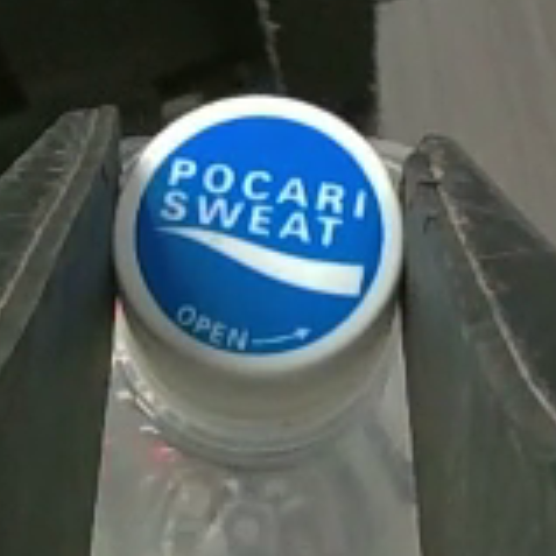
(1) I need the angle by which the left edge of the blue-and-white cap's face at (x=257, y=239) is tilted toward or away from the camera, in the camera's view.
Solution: 0 degrees
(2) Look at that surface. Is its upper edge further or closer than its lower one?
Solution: further
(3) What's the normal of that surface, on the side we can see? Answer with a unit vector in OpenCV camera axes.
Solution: (0.02, -0.21, -0.98)
